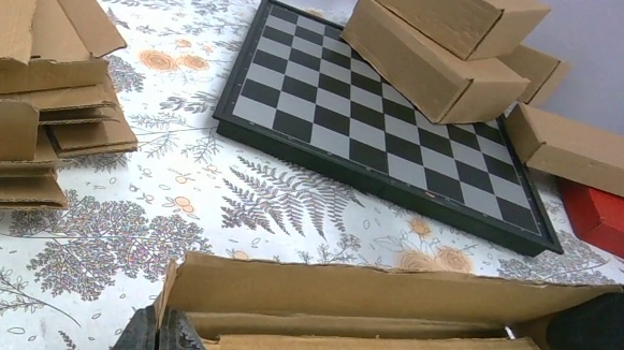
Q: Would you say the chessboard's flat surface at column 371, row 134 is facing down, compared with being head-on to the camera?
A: No.
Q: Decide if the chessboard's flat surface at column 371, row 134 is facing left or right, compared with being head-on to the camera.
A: Right.
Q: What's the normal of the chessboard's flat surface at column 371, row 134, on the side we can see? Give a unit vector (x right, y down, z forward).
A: [0.43, -0.73, -0.53]
